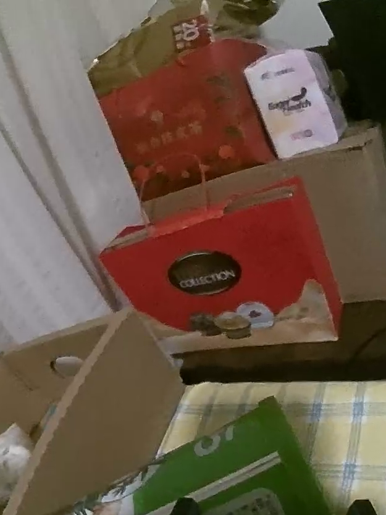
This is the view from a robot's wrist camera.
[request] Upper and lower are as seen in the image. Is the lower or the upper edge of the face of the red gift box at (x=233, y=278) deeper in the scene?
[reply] lower
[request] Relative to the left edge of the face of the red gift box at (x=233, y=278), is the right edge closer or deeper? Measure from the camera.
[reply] closer
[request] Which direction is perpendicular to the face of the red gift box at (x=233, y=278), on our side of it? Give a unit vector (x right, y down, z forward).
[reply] [-0.34, 0.52, -0.78]
